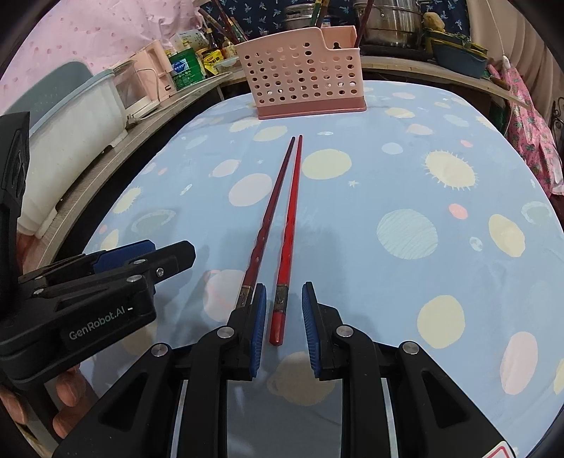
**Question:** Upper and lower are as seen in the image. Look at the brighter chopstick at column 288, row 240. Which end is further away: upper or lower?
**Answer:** Upper.

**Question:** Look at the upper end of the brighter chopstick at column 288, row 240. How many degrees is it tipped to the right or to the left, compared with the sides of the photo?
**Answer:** 7° right.

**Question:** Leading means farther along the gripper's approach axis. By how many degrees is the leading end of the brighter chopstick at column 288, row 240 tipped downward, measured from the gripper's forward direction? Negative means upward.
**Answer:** -39

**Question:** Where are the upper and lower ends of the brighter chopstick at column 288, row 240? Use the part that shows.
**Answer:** column 300, row 135 and column 275, row 346

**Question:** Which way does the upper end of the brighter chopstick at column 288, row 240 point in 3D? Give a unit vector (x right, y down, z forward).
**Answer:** (0.12, -0.78, 0.62)

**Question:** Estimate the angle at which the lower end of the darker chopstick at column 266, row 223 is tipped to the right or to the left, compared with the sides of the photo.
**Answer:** 17° left.

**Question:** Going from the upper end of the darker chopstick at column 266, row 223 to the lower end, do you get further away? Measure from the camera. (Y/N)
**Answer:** N

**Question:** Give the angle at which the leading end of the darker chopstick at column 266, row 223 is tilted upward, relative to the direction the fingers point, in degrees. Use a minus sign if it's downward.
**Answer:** 40

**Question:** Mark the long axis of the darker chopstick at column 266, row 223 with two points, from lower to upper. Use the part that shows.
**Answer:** column 241, row 310 and column 293, row 136

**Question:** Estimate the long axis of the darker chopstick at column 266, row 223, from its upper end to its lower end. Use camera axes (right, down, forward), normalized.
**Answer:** (-0.19, 0.78, -0.59)

